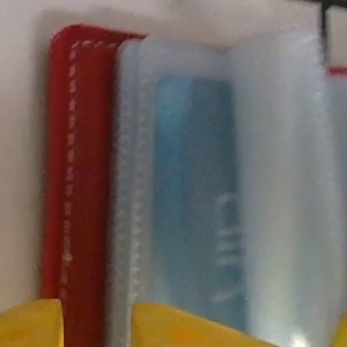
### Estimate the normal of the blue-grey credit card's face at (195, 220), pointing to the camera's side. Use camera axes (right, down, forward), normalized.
[0.70, 0.00, -0.72]

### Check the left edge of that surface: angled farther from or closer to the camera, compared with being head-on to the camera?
closer

